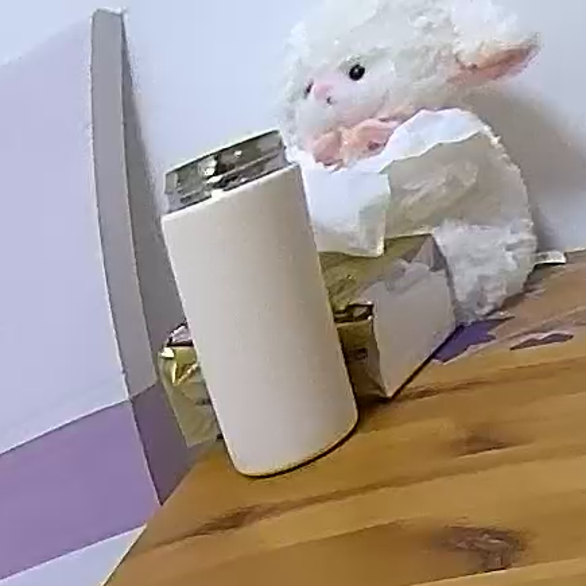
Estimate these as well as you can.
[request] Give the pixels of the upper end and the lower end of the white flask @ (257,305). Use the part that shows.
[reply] (226,146) and (299,464)
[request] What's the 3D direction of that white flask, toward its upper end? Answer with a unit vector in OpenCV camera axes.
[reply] (-0.27, -0.94, -0.23)
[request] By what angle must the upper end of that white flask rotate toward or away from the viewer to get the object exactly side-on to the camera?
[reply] turn it away from the viewer by 13°
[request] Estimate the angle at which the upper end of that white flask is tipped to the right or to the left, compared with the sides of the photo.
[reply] left by 13°
